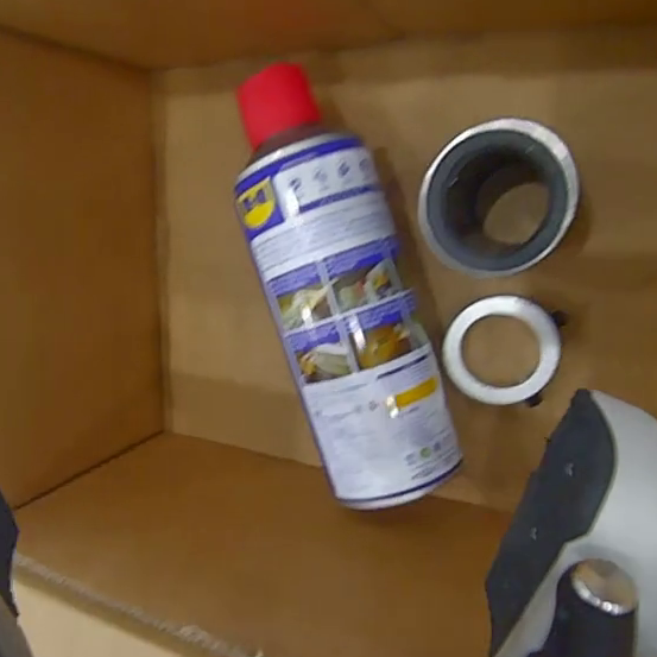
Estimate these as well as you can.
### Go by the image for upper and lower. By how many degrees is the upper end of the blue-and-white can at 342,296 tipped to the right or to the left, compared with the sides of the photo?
17 degrees left

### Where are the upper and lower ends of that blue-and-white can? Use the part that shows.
269,66 and 405,505

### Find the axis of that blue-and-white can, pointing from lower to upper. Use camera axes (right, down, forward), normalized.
x=-0.30, y=-0.95, z=-0.03

